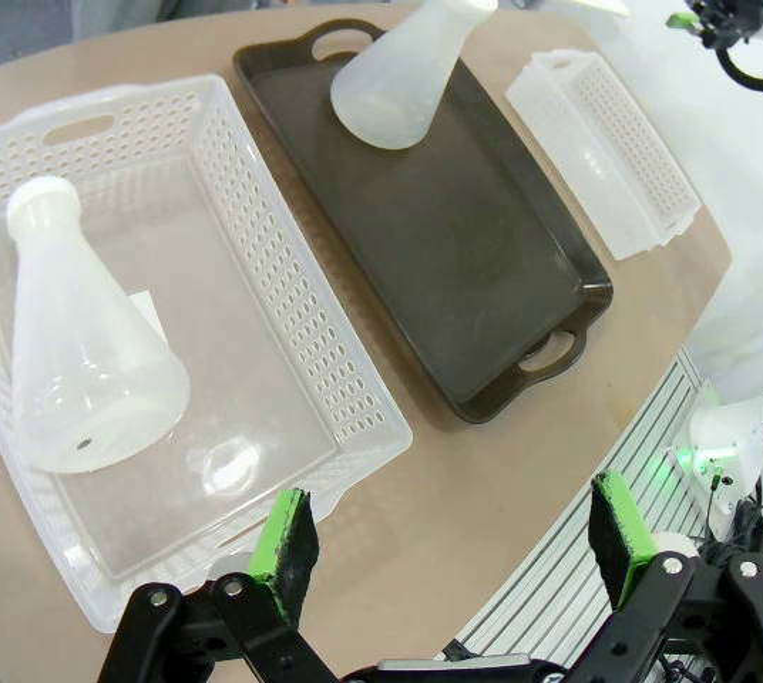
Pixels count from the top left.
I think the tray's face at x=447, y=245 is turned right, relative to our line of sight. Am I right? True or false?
true
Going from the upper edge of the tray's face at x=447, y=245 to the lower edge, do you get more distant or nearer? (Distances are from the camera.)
nearer
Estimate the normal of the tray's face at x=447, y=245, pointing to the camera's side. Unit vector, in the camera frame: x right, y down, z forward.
[0.45, -0.30, -0.84]
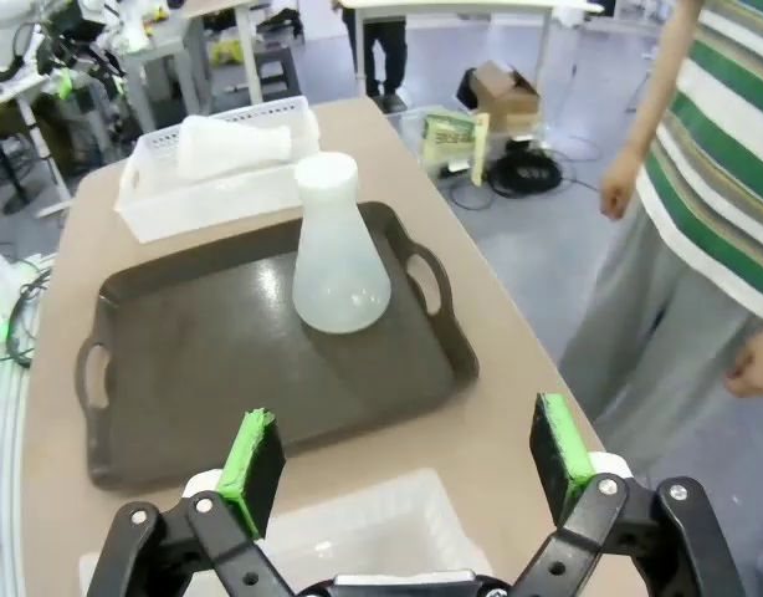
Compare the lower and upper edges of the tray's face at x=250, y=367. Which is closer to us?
the lower edge
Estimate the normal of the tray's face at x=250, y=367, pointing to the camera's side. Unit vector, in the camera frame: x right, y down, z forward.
[-0.04, -0.64, -0.77]
